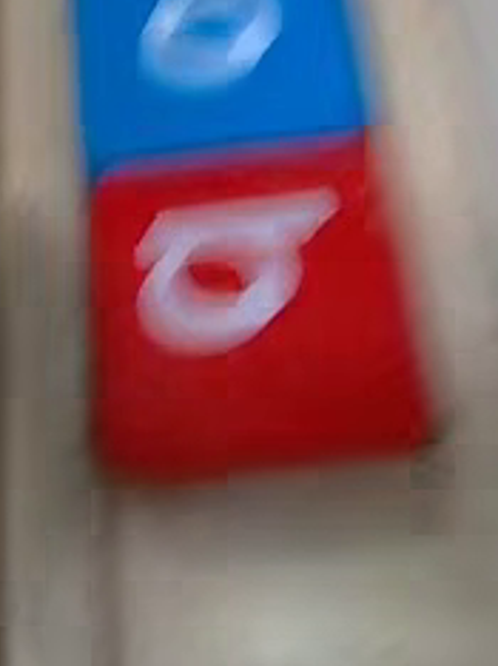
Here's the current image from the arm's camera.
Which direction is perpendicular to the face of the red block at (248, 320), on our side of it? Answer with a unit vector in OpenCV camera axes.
(-0.07, -0.31, -0.95)

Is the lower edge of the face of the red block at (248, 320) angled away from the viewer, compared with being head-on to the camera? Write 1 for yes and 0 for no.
0

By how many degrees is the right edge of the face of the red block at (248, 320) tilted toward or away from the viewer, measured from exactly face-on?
4° toward the viewer

